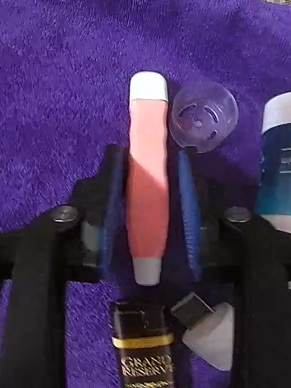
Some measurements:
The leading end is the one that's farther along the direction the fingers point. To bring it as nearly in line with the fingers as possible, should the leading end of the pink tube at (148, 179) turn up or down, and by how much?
Turn it 48° down.
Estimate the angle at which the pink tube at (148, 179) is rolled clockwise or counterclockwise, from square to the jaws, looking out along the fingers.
1° clockwise.
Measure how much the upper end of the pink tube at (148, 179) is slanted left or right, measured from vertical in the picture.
1° right.
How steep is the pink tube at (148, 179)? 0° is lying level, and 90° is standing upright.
0°.
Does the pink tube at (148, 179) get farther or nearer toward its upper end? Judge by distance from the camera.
Farther.
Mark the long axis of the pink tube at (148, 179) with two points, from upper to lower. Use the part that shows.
(149, 72) and (147, 285)
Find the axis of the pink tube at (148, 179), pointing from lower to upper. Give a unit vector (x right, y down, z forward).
(0.01, -1.00, 0.09)
